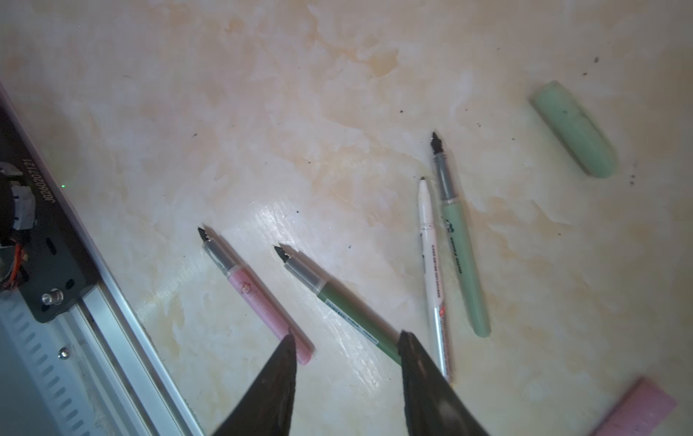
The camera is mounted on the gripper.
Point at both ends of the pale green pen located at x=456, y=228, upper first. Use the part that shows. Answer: x=433, y=131 and x=483, y=337
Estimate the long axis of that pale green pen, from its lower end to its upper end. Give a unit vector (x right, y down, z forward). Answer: [-0.25, -0.97, -0.04]
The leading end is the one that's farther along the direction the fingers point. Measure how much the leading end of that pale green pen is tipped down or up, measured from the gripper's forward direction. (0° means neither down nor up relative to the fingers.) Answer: 63° up
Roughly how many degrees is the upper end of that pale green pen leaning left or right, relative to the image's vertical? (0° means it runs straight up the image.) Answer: 14° left
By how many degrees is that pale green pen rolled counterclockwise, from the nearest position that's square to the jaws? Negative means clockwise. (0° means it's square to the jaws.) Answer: 16
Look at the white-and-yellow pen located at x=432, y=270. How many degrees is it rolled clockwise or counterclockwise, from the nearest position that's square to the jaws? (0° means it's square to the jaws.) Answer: 8° counterclockwise
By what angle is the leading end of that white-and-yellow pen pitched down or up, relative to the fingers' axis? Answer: 64° up
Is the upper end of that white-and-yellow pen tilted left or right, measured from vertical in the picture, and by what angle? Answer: 6° left
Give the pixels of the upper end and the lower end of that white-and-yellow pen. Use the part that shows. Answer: x=422, y=177 and x=444, y=381
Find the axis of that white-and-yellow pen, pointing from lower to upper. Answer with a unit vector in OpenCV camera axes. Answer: [-0.12, -0.99, -0.05]
